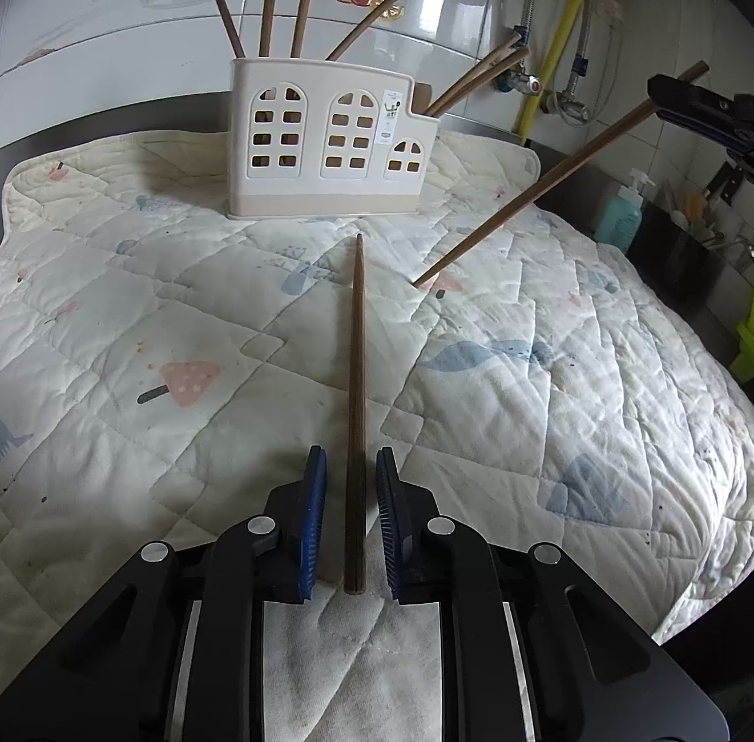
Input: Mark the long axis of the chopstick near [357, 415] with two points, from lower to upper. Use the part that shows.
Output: [354, 594] and [358, 234]
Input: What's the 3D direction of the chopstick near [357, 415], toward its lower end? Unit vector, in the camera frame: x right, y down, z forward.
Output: [0.03, 0.73, -0.68]
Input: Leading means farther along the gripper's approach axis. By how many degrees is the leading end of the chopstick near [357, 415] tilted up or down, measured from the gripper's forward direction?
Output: 31° up.
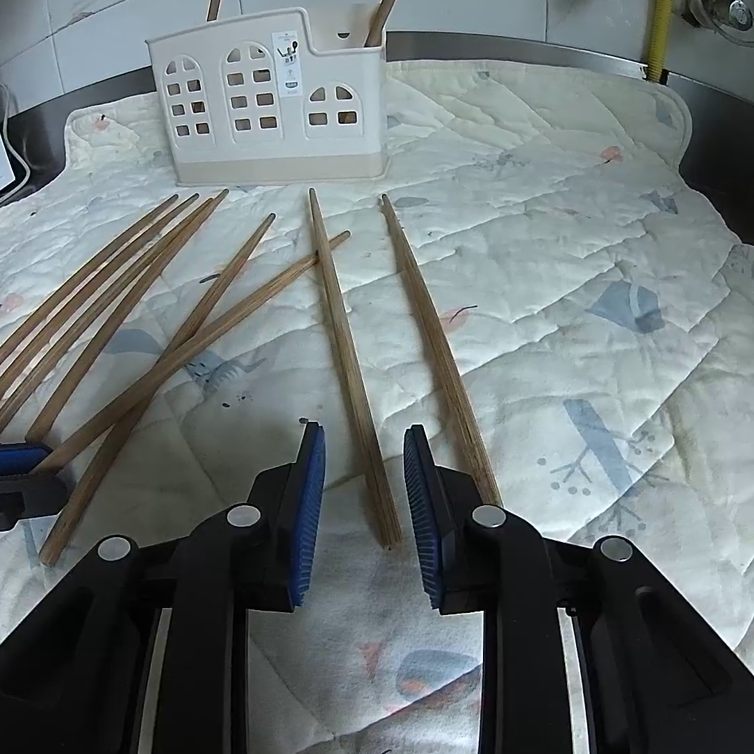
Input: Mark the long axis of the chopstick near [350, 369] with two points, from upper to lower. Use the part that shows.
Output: [309, 189] and [393, 547]
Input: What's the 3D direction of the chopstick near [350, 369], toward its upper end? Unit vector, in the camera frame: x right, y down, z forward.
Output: [-0.21, -0.73, 0.65]
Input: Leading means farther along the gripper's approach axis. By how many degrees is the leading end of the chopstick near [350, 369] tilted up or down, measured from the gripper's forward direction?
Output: 27° up.
